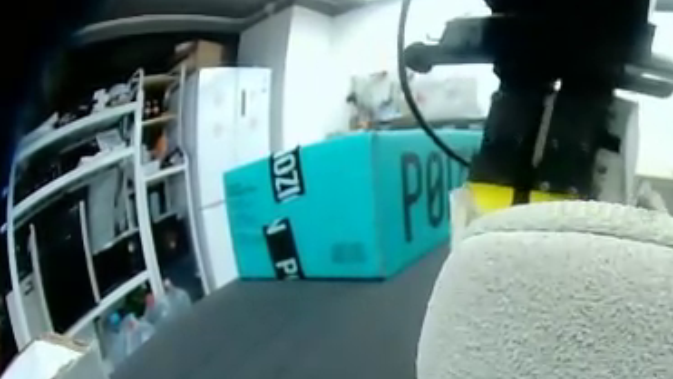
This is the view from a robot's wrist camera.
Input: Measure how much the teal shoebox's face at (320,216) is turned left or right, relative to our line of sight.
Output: Left by 42°
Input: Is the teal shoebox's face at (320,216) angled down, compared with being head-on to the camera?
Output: Yes
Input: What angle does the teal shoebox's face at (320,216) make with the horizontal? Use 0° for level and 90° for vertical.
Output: 89°
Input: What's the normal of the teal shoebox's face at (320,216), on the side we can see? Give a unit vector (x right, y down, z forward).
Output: (-0.62, 0.16, -0.77)
